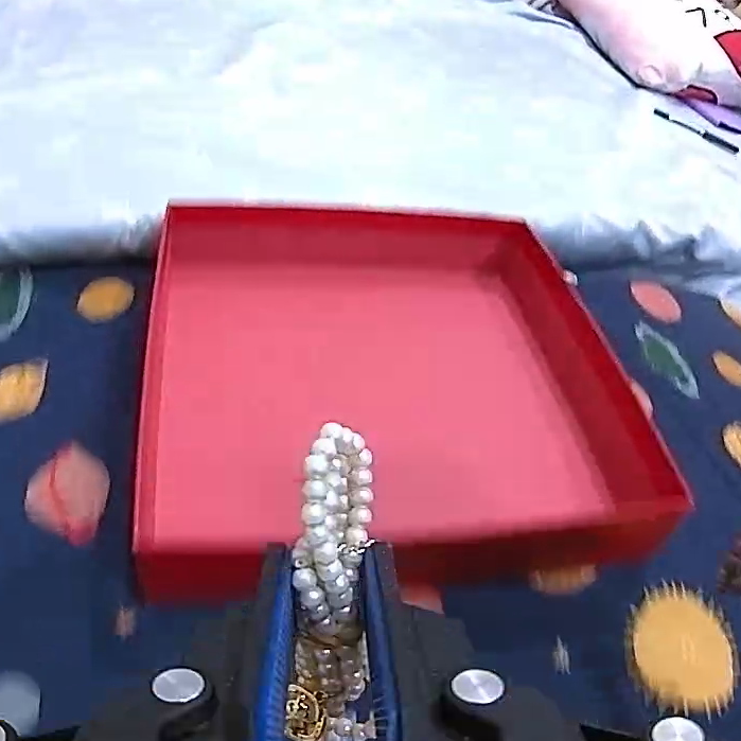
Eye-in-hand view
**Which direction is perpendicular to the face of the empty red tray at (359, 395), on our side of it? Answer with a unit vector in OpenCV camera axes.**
(0.17, -0.72, -0.68)

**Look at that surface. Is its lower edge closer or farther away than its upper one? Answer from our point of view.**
closer

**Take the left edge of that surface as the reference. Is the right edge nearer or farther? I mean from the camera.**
farther

